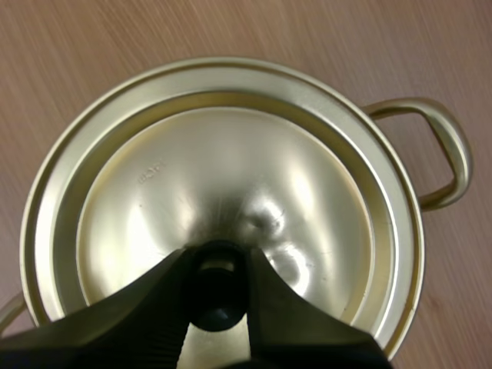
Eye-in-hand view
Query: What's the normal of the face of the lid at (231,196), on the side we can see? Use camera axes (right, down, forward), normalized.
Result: (0.01, 0.06, -1.00)
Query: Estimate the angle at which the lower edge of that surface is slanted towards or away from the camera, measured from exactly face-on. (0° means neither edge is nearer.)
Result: away from the camera by 6°
